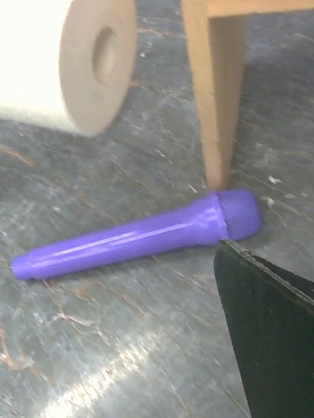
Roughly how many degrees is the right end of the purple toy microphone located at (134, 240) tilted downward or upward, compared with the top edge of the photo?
14° upward
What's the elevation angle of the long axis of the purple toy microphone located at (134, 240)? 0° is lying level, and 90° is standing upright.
6°
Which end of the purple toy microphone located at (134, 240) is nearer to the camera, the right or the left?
The right end
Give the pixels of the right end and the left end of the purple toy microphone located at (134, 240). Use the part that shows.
(259, 208) and (12, 271)
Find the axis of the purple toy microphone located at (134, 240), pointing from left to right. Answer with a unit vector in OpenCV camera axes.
x=0.95, y=-0.26, z=-0.16
